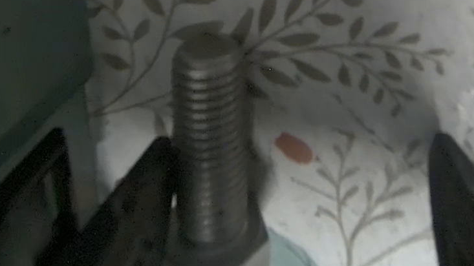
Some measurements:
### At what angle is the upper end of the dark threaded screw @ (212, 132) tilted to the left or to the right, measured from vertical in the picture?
Left by 1 deg.

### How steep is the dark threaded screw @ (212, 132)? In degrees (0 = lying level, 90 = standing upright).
9 deg.

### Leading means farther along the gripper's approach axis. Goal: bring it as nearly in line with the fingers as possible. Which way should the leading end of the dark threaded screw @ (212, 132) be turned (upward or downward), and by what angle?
Turn it down by 68 deg.

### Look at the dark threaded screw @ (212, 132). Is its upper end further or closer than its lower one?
Closer.

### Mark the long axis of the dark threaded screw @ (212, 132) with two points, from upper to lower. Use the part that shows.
(211, 36) and (213, 246)

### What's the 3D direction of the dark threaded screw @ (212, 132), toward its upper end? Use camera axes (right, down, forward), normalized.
(-0.03, -0.87, -0.49)

